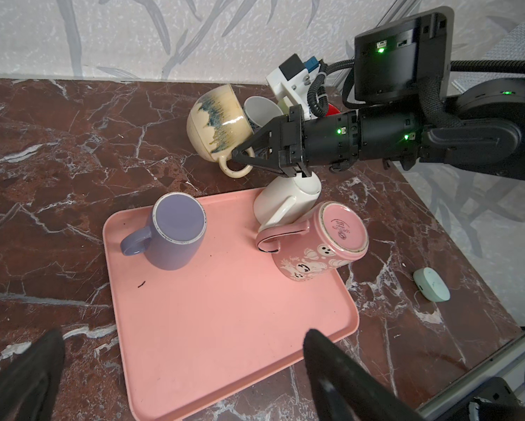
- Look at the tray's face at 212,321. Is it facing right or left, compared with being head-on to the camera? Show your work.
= Normal (right, down, forward): (0.48, -0.48, -0.74)
Result: right
